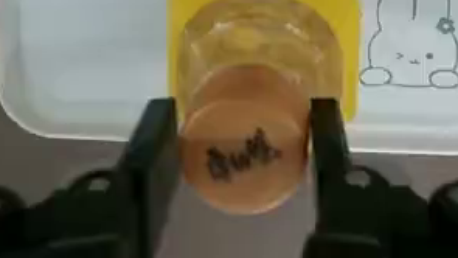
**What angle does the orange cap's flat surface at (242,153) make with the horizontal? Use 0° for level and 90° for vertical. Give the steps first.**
Normal (right, down, forward): x=-0.11, y=0.44, z=-0.89
Up: x=-0.12, y=0.48, z=-0.87
Result: 3 deg

